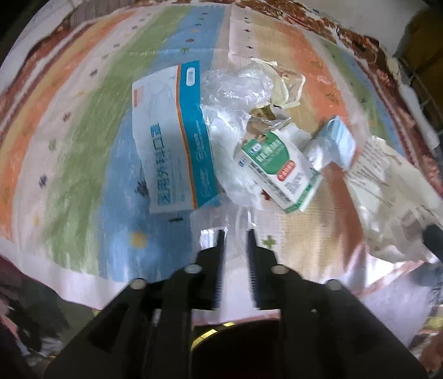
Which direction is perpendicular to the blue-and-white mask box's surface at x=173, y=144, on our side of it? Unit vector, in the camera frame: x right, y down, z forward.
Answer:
[-0.33, 0.16, -0.93]
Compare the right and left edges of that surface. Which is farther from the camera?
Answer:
The left edge.
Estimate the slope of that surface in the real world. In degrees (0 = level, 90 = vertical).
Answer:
38 degrees.
